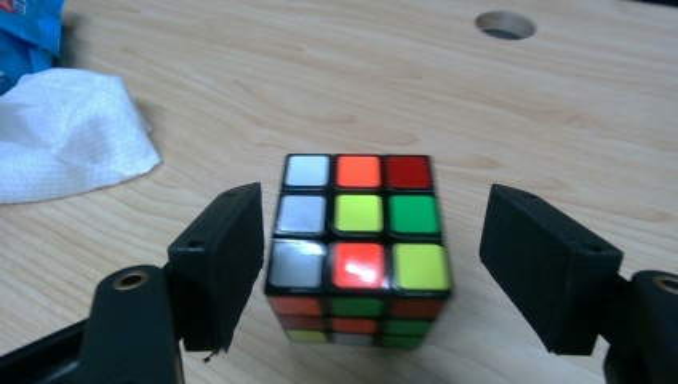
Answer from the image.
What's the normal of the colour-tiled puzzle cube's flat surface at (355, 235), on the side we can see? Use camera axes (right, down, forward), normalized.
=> [-0.01, -0.58, -0.81]
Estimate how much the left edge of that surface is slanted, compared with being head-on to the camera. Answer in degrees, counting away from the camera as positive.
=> -2
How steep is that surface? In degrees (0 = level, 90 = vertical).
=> 2°
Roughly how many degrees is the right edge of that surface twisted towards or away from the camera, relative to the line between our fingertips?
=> towards by 1°
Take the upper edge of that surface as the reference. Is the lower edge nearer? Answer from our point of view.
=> yes
